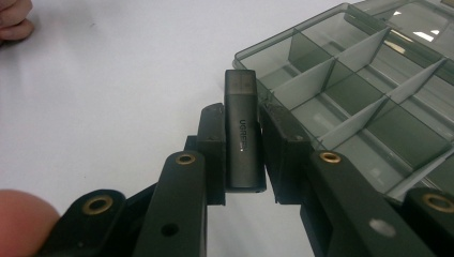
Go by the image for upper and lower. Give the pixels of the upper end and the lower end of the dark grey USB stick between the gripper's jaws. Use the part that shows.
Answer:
(239, 69) and (246, 192)
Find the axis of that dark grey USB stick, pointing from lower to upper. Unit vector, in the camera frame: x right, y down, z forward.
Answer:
x=-0.02, y=-0.86, z=0.51
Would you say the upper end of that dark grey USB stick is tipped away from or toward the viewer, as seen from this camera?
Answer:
Away from the viewer.
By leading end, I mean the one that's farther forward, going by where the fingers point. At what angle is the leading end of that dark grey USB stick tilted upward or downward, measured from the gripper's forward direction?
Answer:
41° upward.
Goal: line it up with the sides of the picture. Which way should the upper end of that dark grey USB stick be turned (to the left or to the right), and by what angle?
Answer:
Turn it 4° to the right.
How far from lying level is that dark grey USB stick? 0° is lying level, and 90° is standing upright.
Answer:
1°.
